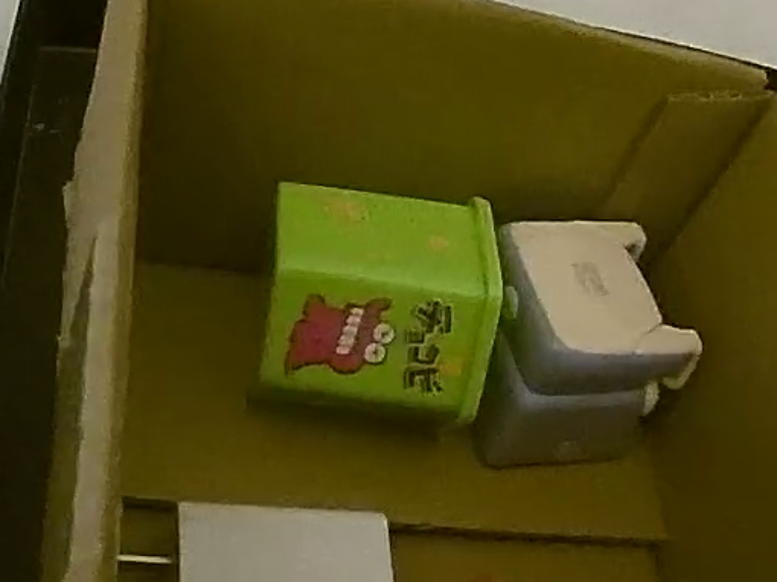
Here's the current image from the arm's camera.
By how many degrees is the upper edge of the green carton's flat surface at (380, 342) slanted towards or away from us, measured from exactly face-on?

21° towards

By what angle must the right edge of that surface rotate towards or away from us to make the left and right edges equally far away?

turn it 7° towards us

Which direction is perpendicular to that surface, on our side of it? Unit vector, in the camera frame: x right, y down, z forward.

[0.13, 0.32, -0.94]

